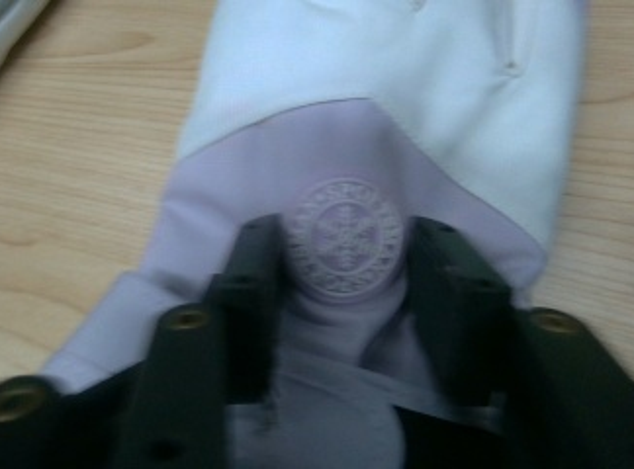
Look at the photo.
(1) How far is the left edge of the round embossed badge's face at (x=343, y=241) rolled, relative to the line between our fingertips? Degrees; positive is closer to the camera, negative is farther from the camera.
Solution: -1
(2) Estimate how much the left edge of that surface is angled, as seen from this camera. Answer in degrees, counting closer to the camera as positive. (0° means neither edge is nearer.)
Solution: 5
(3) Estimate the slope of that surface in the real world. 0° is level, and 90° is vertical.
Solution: 23°
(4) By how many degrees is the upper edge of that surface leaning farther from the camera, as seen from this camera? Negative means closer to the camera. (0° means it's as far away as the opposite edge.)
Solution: 1
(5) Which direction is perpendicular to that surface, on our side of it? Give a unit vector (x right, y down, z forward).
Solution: (0.02, -0.03, -1.00)
